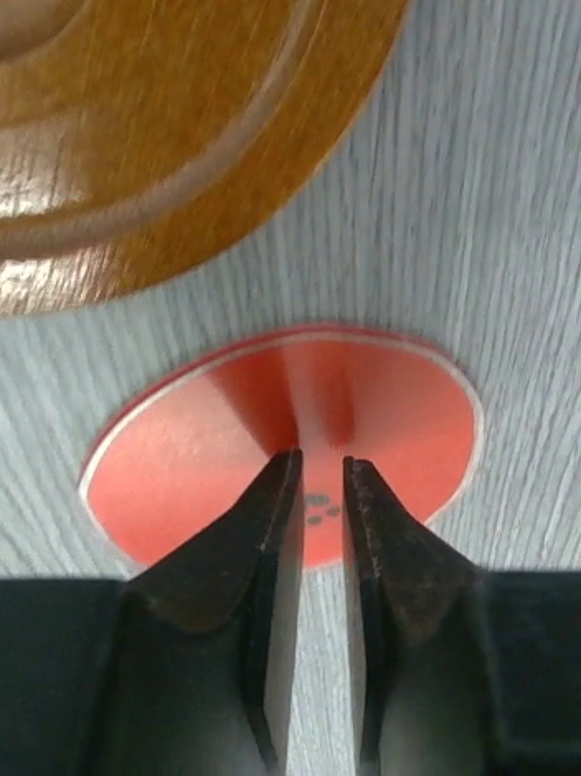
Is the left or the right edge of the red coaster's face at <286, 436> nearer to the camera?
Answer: The left edge
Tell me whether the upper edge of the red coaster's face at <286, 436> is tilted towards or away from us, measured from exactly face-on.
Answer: Towards us
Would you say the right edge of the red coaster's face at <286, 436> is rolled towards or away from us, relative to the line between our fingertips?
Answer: Away from us
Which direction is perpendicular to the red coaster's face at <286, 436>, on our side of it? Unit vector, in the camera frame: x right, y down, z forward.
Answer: [0.15, 0.68, -0.71]
